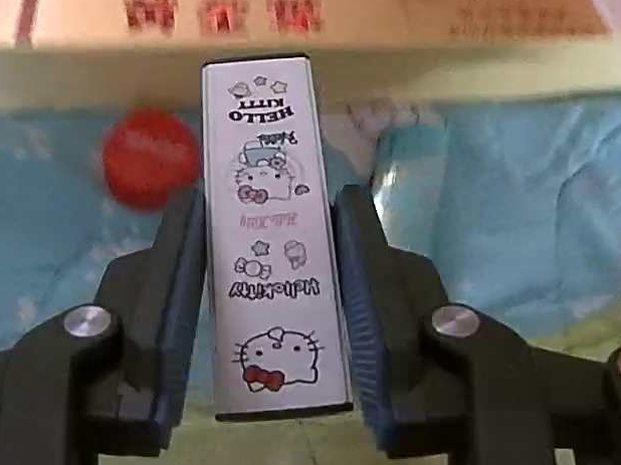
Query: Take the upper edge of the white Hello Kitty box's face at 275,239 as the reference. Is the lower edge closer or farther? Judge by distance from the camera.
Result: closer
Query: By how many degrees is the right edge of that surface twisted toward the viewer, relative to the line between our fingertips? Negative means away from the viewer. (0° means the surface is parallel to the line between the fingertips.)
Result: 3
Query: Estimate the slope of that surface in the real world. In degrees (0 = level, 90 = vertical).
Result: 11°
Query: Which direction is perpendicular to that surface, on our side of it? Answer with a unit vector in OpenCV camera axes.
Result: (0.01, -0.34, -0.94)
